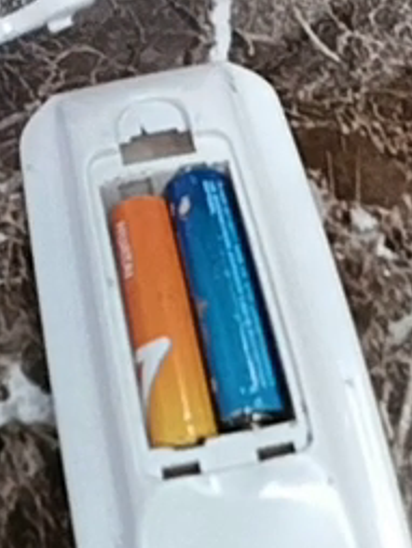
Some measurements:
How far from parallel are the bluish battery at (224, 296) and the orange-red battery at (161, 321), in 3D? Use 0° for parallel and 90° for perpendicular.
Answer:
2 degrees
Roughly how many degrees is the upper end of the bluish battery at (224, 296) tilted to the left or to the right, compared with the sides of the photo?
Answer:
14 degrees to the left
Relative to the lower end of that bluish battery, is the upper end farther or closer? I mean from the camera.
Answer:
farther
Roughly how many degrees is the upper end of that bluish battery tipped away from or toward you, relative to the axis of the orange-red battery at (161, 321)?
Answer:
2 degrees toward me
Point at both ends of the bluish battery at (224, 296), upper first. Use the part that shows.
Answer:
(191, 169) and (255, 425)
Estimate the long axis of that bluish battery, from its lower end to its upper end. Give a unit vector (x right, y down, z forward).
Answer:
[-0.22, -0.88, 0.42]
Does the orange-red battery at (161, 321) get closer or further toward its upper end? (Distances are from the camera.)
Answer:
further
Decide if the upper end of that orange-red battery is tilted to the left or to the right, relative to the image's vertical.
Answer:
to the left
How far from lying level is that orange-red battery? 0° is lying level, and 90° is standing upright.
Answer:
0 degrees
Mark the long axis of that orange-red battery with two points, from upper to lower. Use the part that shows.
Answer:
(137, 196) and (184, 446)
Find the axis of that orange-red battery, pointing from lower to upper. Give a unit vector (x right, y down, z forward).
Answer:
[-0.19, -0.87, 0.45]
